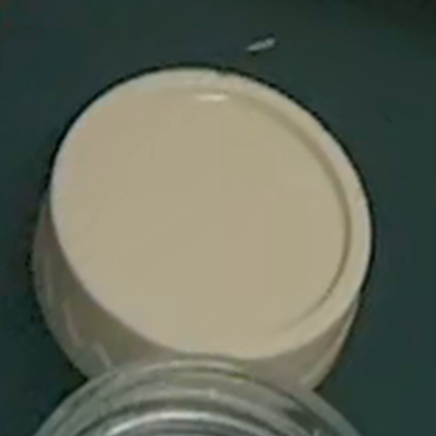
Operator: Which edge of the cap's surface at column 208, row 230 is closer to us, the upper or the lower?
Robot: lower
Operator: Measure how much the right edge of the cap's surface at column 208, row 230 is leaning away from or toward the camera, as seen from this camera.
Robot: away by 15°
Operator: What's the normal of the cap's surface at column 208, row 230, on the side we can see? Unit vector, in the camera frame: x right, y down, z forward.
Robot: x=0.20, y=-0.65, z=-0.73
